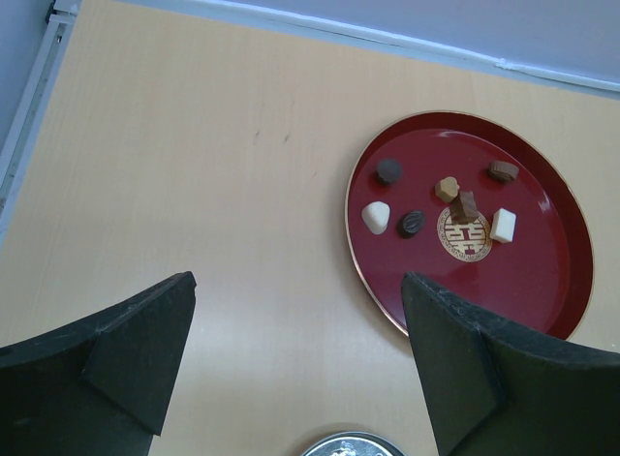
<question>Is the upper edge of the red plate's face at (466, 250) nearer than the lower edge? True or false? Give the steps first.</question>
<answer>Normal (right, down, forward): x=0.20, y=-0.34, z=-0.92
Result: false</answer>
